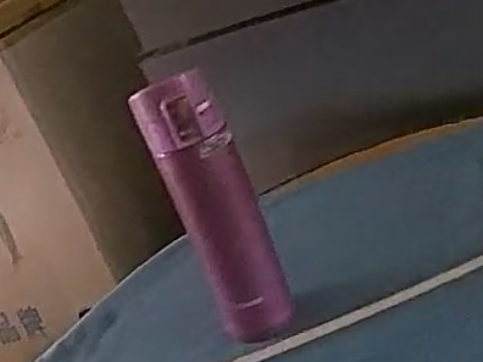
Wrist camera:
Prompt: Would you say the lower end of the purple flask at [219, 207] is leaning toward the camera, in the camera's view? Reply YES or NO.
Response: NO

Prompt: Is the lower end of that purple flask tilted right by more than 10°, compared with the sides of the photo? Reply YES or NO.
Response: YES

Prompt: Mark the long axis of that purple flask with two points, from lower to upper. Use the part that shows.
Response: [269, 337] and [162, 79]

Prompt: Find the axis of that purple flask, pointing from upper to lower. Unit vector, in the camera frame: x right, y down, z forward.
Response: [0.34, 0.87, 0.36]

